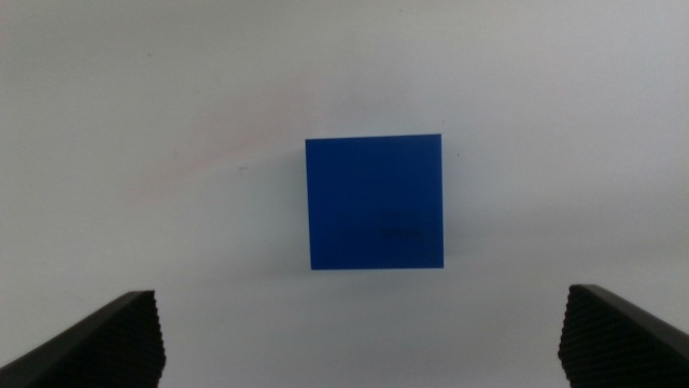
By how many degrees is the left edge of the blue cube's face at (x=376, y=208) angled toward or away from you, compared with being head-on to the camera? 0°.
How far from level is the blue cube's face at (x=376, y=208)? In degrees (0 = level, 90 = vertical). 1°.
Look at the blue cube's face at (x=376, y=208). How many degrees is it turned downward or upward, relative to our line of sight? Down by 6°.
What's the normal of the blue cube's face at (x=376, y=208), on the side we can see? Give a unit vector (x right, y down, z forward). (-0.07, 0.07, -1.00)
